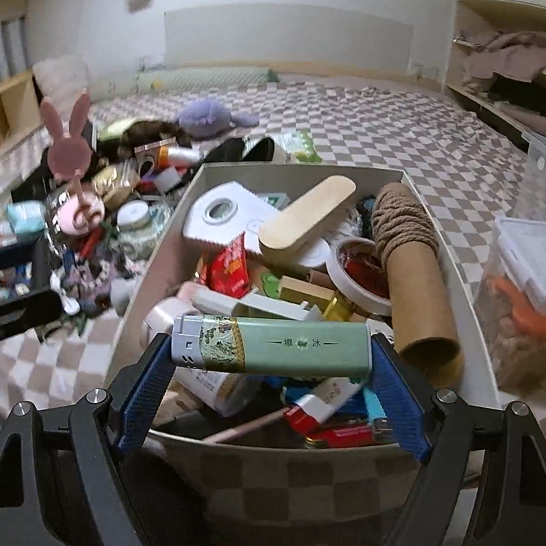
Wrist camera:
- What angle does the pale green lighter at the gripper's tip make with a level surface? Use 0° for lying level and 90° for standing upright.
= 1 degree.
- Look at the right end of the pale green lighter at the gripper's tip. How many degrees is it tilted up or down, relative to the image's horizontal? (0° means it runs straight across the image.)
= Down by 2 degrees.
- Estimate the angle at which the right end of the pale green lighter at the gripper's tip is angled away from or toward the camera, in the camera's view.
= Toward by 3 degrees.
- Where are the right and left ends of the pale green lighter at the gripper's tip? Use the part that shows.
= (x=373, y=348) and (x=168, y=340)
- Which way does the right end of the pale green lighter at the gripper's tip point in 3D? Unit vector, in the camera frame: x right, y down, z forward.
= x=1.00, y=0.03, z=-0.04
